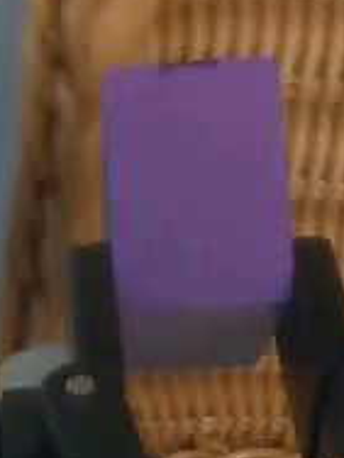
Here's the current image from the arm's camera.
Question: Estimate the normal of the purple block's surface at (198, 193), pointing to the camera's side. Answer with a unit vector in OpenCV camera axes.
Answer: (0.11, -0.39, -0.92)

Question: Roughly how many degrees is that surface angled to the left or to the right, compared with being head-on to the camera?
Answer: 8 degrees right

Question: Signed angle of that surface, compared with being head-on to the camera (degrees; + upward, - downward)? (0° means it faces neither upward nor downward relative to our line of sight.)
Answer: 24

